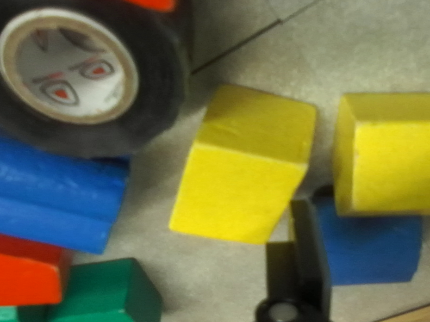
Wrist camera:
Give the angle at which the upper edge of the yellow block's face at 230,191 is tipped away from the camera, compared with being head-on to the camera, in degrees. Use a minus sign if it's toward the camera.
-47
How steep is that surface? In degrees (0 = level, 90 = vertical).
3 degrees
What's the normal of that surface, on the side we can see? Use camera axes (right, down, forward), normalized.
[-0.04, 0.69, -0.72]
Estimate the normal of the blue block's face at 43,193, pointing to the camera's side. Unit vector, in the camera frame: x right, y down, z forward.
[-0.02, 0.65, -0.76]
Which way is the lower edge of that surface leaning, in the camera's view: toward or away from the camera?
Away from the camera
